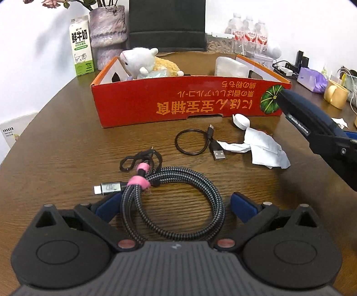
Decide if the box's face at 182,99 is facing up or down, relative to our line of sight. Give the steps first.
Normal (right, down, forward): [0.17, 0.68, -0.71]
Result: down
